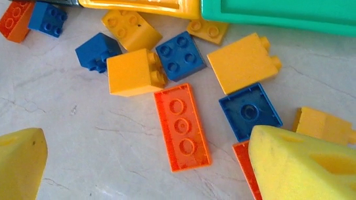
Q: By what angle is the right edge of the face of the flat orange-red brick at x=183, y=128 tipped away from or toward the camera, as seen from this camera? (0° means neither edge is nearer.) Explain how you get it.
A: Normal (right, down, forward): x=-0.29, y=-0.11, z=-0.95
Result: 16° toward
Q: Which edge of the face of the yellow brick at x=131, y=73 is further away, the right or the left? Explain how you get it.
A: Normal (right, down, forward): x=-0.29, y=-0.05, z=-0.96
Result: left
